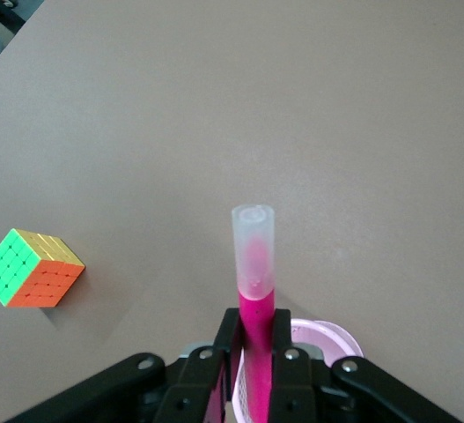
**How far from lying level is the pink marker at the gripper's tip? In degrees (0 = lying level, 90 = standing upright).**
33 degrees

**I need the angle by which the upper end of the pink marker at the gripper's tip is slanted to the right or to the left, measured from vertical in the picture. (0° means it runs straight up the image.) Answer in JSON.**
{"direction": "left", "degrees": 2}

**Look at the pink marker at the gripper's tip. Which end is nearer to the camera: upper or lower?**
upper

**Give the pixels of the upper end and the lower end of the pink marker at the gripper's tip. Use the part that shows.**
(253, 204) and (260, 422)

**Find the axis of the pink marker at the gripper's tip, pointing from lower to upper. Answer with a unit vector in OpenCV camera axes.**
x=-0.05, y=-0.95, z=-0.31

